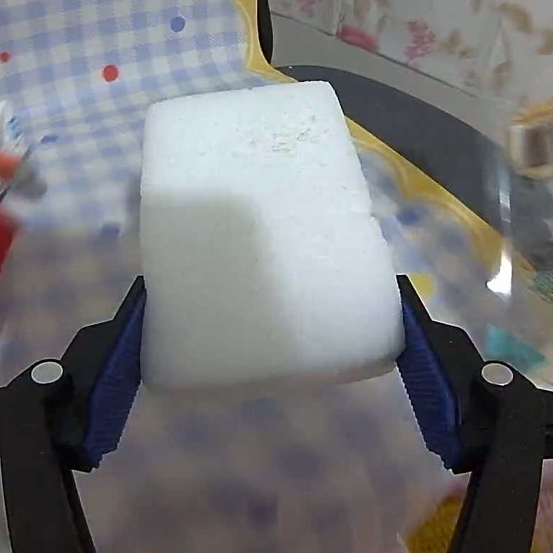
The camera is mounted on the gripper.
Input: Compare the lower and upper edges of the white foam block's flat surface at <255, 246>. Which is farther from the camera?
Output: The upper edge.
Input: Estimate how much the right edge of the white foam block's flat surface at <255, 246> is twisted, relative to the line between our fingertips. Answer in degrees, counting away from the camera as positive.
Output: -2
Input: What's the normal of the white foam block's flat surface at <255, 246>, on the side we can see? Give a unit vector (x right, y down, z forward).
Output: x=0.00, y=-0.43, z=-0.90
